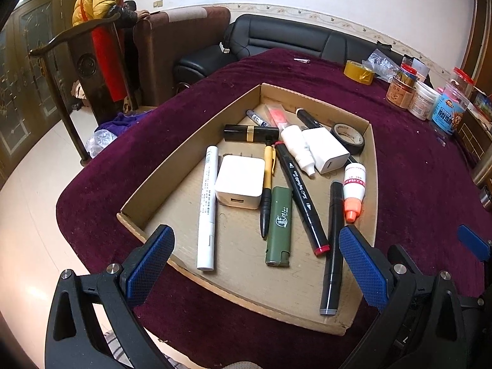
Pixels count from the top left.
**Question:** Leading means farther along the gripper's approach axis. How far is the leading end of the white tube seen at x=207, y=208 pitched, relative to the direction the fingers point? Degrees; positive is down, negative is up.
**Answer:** -38

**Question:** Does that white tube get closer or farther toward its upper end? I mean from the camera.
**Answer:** Farther

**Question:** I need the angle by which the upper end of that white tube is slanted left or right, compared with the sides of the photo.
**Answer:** Right by 3°

